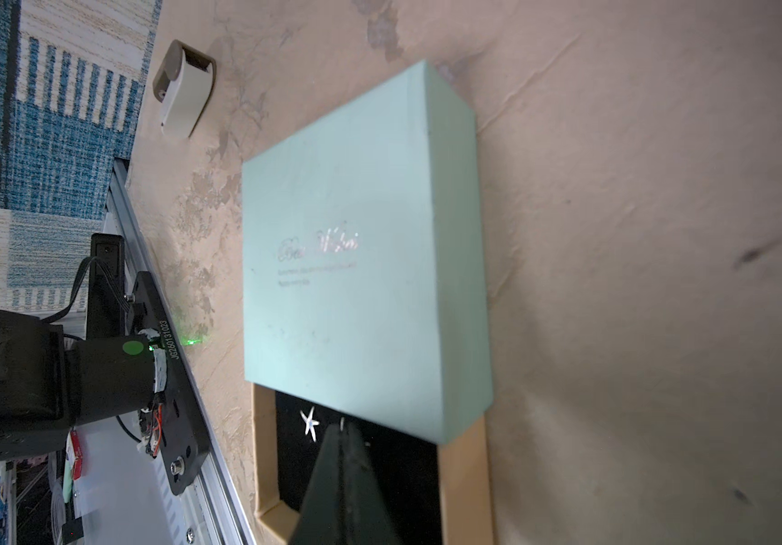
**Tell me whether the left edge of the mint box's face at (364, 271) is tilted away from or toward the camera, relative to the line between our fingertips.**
Away.

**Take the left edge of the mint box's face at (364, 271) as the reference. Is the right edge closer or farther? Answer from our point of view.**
Closer.

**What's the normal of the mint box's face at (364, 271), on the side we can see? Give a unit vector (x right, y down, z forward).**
x=-0.52, y=-0.05, z=-0.85

